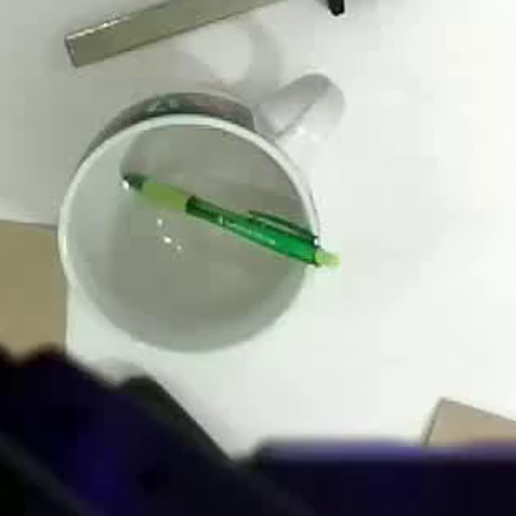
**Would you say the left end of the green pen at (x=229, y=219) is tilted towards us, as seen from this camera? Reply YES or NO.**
NO

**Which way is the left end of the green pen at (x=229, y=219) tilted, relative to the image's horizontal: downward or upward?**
upward

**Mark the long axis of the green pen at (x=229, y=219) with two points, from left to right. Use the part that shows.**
(x=123, y=181) and (x=340, y=258)

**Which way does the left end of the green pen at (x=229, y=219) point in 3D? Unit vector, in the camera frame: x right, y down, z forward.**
(-0.81, -0.29, 0.51)

